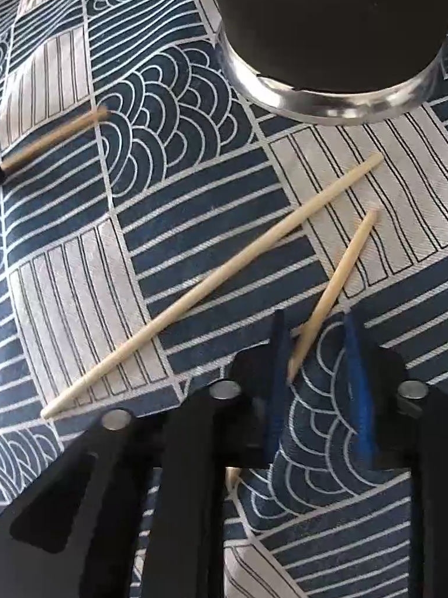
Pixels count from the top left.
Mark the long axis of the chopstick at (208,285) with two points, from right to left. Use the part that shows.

(381,154) and (42,416)

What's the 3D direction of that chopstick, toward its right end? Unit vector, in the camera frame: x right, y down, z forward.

[0.78, -0.60, -0.17]

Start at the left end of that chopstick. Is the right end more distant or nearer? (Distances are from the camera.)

Nearer

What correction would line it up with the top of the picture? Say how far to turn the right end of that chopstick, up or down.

Turn it down by 38 deg

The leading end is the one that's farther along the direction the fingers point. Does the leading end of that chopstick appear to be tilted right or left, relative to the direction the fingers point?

Right

